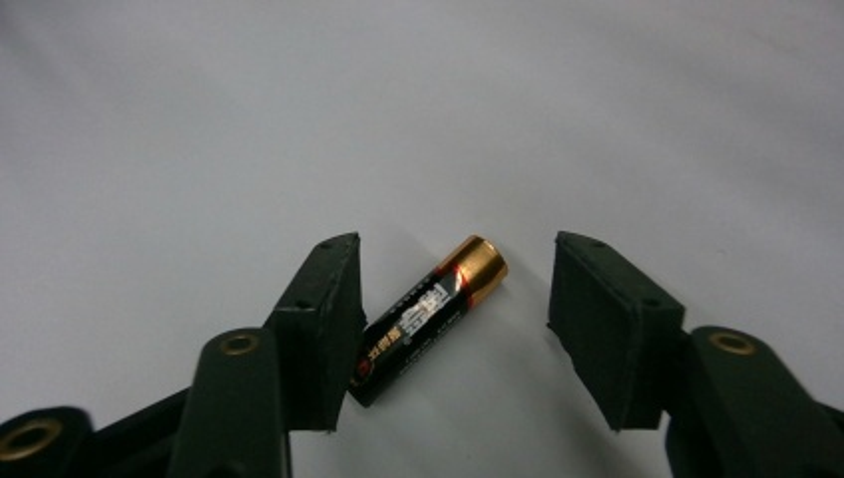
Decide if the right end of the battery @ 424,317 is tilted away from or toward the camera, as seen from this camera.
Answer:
away
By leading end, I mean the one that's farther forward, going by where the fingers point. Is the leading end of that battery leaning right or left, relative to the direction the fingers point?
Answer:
right
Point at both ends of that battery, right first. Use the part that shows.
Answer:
496,249 and 347,388
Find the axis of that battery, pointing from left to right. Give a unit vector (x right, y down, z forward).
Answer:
(0.73, -0.63, 0.28)
